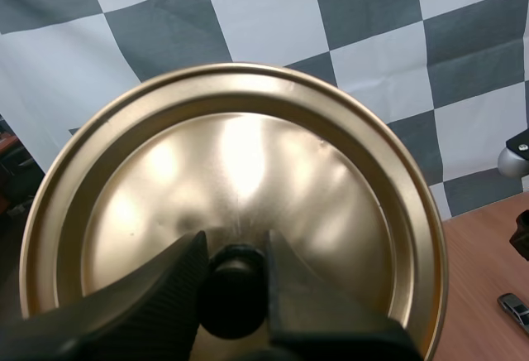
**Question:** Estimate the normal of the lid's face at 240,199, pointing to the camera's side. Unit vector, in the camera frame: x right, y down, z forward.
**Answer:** (0.04, -0.03, -1.00)

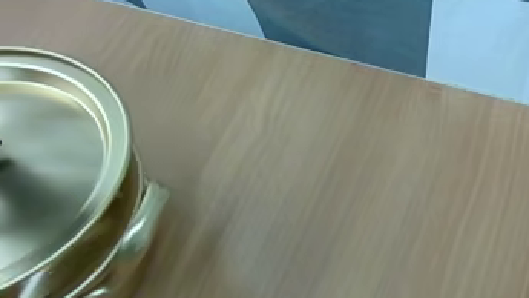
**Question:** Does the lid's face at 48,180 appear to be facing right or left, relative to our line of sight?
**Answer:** left

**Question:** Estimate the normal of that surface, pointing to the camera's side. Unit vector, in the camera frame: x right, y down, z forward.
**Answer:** (-0.19, -0.62, -0.76)

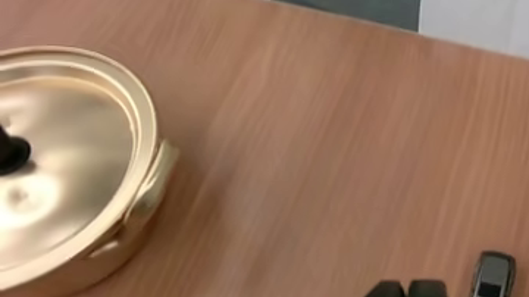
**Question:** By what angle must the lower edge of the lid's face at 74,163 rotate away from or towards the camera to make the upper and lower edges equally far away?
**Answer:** turn it 37 degrees away from the camera

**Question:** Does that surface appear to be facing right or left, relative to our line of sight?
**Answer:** left

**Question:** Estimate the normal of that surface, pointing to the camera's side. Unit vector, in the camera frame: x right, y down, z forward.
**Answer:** (-0.16, -0.58, -0.80)

